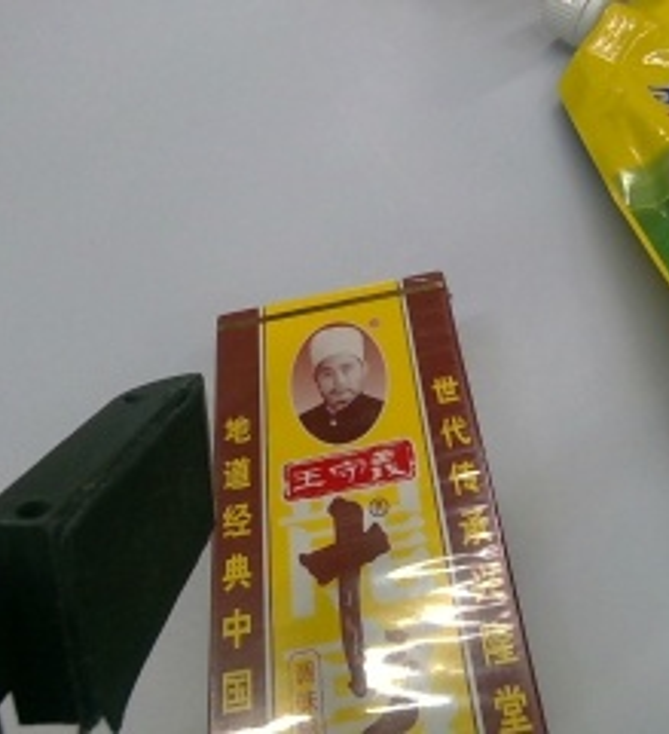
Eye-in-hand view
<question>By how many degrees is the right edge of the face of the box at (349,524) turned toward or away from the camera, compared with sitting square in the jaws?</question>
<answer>6° toward</answer>
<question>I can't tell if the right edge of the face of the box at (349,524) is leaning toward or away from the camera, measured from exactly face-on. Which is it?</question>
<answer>toward</answer>
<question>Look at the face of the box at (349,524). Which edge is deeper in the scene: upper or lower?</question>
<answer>upper</answer>
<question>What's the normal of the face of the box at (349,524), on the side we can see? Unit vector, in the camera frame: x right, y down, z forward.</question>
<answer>[-0.21, -0.55, -0.81]</answer>
